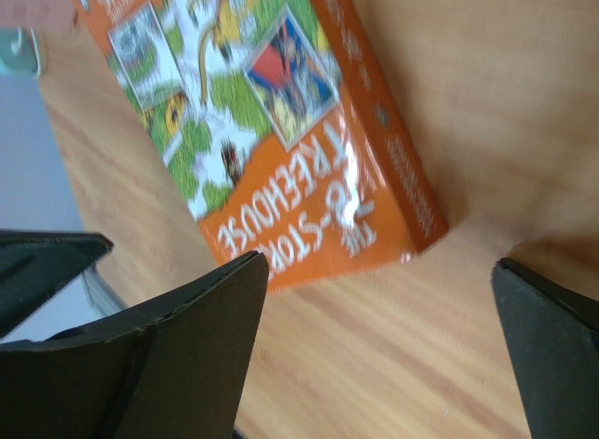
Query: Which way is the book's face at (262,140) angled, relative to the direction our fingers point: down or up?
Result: Up.
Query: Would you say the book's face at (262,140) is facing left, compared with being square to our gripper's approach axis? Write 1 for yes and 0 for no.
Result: 1
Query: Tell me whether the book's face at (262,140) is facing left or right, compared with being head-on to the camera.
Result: Left.
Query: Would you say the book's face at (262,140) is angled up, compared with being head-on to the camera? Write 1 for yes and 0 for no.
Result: 0
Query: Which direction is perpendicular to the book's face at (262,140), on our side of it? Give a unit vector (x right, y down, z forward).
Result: x=-0.69, y=0.32, z=-0.65
